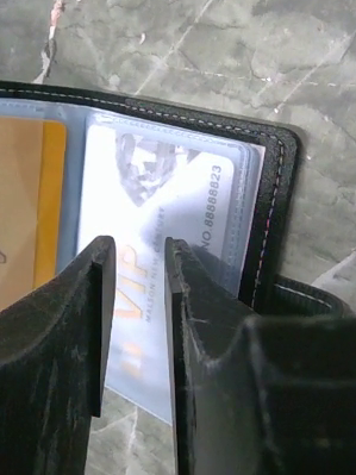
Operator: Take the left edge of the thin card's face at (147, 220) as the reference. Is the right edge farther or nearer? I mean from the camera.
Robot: Nearer.
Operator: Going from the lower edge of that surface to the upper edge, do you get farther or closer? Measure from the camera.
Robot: Closer.
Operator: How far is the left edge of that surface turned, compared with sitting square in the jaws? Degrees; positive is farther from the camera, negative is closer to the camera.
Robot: 33
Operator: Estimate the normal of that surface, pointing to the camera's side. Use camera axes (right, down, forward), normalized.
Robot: x=-0.53, y=0.24, z=-0.81
